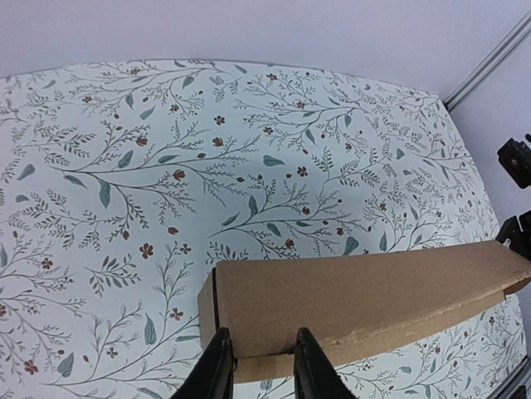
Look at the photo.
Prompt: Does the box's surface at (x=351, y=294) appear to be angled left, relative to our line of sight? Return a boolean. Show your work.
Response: Normal (right, down, forward): (0.16, -0.88, -0.44)
Result: false

